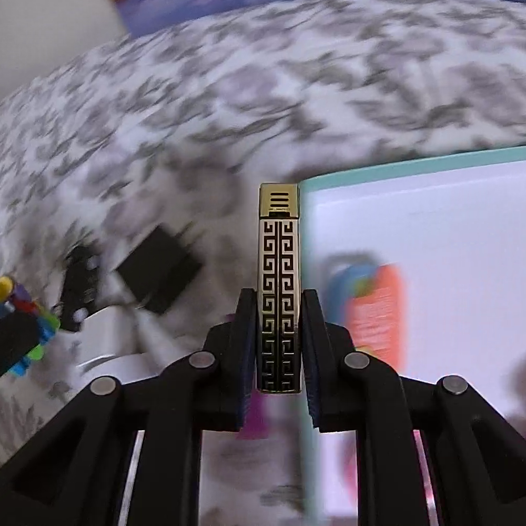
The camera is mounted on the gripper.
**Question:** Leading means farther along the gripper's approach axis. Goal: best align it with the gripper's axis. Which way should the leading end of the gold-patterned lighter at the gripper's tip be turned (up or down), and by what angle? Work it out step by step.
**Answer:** Ends: upper x=281, y=183; lower x=277, y=392
Axis, lower to upper (right, down, forward): (0.03, -0.98, 0.21)
Fingers: (0.03, -0.40, 0.92)
Result: Turn it down by 54 degrees.

